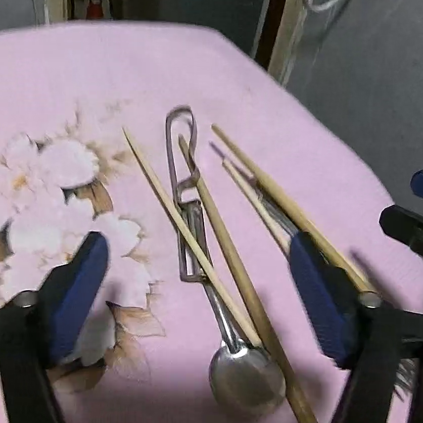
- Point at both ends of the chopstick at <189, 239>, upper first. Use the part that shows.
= <123, 128> and <259, 346>
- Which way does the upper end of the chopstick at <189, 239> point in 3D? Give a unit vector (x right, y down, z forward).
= [-0.51, -0.73, 0.45]
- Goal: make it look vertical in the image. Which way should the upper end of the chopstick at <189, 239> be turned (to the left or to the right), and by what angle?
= turn it to the right by 32 deg
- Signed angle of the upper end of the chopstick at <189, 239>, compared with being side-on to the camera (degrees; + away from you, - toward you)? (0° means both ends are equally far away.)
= 30
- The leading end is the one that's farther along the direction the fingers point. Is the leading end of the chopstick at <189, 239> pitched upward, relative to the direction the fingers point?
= yes
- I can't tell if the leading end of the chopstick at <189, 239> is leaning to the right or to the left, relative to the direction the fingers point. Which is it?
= to the left
